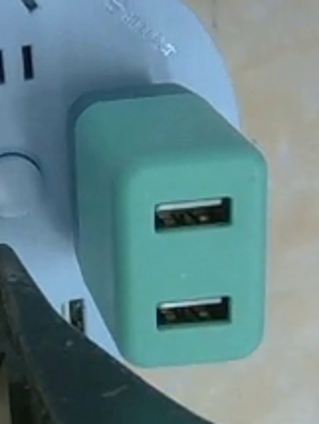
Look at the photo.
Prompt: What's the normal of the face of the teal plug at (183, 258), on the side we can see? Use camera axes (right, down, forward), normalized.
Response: x=0.25, y=0.37, z=-0.89

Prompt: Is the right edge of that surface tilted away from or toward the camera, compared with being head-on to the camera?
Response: away from the camera

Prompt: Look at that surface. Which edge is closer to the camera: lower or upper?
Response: the upper edge

